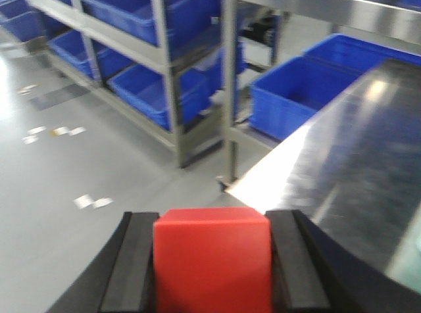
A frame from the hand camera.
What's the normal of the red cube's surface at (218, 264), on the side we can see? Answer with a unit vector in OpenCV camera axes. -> [0.08, 0.15, -0.99]
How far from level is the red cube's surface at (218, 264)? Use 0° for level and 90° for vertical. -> 59 degrees.
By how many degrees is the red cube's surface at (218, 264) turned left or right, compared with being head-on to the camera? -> 6 degrees right.
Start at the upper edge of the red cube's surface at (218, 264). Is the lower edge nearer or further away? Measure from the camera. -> Further away.
